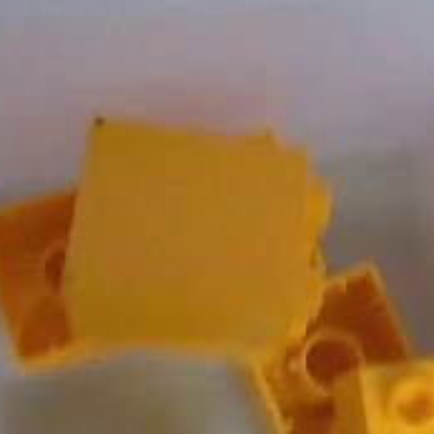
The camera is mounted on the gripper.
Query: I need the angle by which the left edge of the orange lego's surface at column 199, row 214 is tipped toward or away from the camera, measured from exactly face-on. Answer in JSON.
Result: {"direction": "toward", "degrees": 5}
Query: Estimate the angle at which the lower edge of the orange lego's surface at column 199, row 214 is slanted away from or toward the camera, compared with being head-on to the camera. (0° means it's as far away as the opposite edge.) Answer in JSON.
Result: {"direction": "toward", "degrees": 17}
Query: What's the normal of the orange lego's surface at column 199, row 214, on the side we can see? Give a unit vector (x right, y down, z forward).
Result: x=0.11, y=-0.29, z=-0.95
